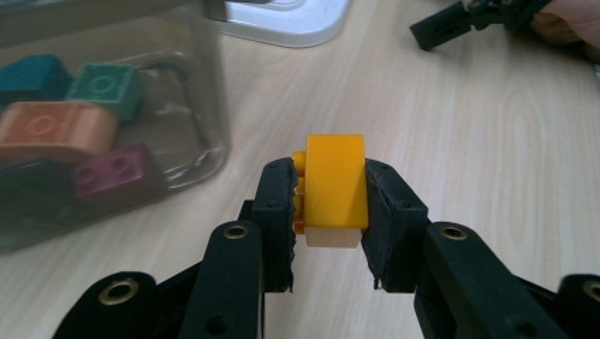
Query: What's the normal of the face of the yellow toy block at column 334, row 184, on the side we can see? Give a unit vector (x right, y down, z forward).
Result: [-0.05, -0.36, -0.93]
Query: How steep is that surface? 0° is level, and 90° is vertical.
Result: 10°
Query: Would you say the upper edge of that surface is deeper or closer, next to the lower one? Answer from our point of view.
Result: Deeper
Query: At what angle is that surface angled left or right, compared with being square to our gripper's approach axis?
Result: 4° left
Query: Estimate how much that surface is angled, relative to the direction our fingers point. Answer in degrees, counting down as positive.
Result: -39
